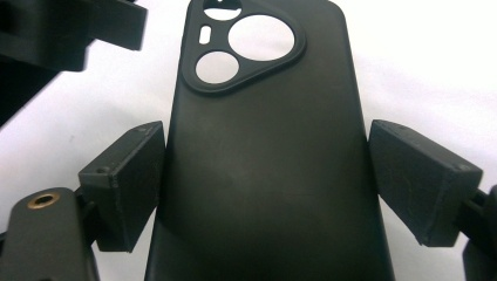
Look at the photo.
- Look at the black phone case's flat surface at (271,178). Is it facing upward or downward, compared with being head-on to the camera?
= Up.
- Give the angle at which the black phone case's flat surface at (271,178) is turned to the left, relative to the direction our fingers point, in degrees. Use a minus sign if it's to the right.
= -2
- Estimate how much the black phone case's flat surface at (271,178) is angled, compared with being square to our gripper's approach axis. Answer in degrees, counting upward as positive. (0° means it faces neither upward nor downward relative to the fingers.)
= 42
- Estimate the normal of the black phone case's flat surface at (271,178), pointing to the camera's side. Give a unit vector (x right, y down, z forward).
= (0.04, -0.40, -0.92)
